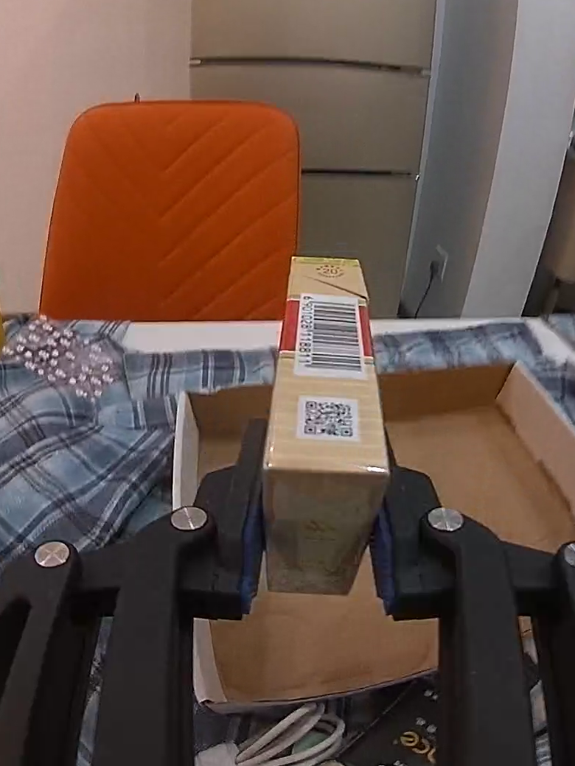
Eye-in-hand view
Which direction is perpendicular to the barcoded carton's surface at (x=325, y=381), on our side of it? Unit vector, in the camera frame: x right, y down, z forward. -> [0.03, -0.74, -0.67]
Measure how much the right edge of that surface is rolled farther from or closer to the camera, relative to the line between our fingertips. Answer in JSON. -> {"direction": "farther", "degrees": 3}
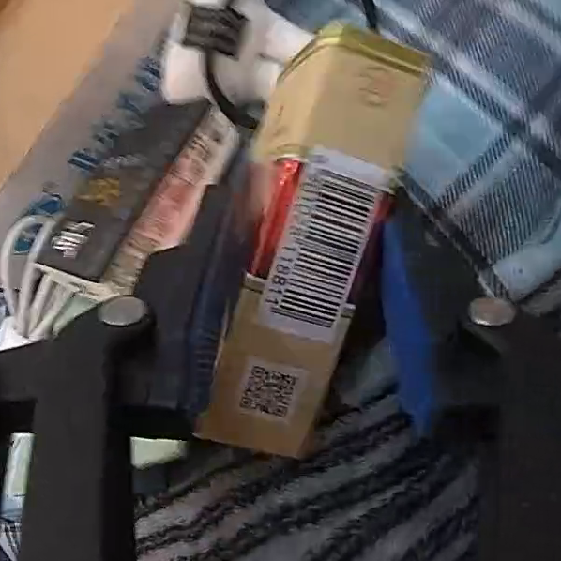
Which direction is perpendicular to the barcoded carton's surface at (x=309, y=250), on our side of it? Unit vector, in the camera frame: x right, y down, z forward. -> [0.10, 0.20, -0.97]
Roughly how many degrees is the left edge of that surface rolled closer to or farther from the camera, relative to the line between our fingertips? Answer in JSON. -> {"direction": "closer", "degrees": 7}
